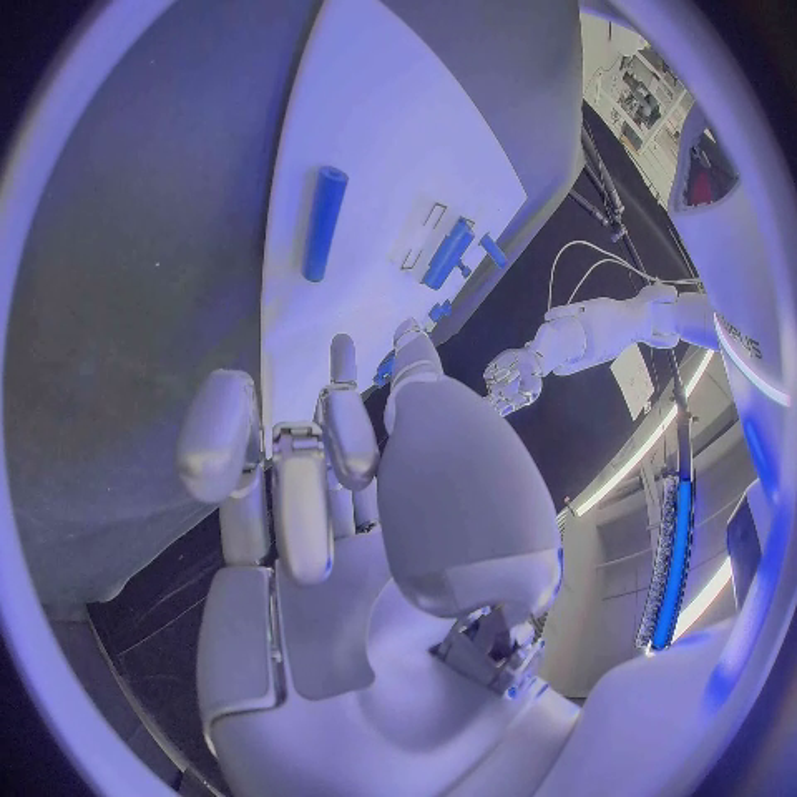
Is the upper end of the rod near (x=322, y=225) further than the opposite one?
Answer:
nope
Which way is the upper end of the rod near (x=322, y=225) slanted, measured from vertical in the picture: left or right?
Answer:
right
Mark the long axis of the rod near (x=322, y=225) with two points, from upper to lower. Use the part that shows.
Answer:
(x=335, y=168) and (x=311, y=281)
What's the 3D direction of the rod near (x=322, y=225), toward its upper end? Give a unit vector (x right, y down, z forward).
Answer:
[0.43, -0.49, -0.76]
